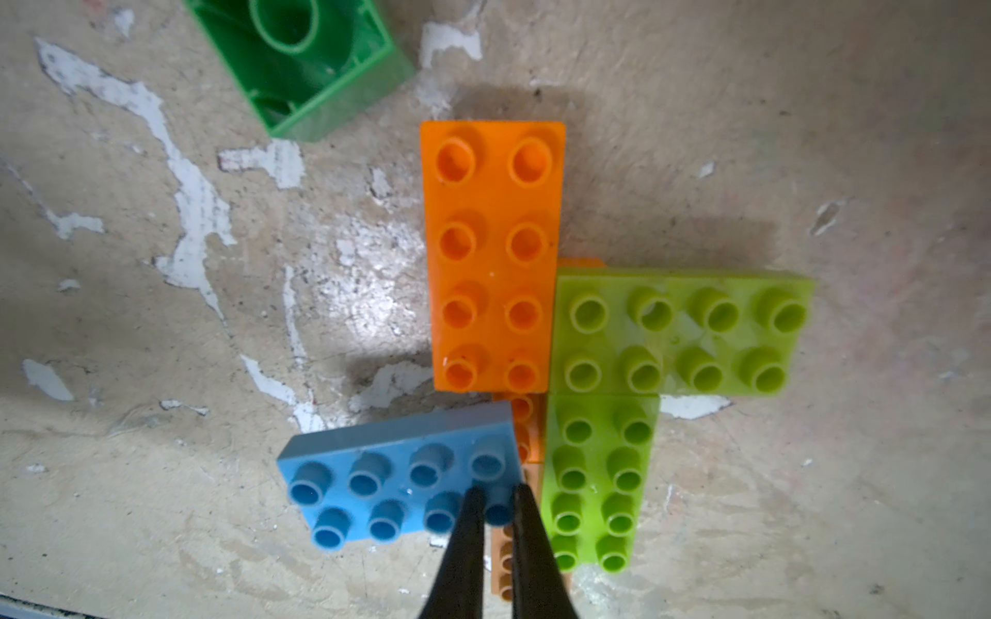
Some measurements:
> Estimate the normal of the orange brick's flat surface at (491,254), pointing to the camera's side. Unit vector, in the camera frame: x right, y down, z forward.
(0.00, 0.33, -0.94)
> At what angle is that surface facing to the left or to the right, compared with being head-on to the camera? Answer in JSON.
{"direction": "left", "degrees": 1}
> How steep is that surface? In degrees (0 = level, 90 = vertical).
2 deg
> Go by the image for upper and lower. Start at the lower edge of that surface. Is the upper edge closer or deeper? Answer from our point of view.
Closer
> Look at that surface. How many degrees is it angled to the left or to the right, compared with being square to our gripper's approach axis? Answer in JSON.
{"direction": "none", "degrees": 0}
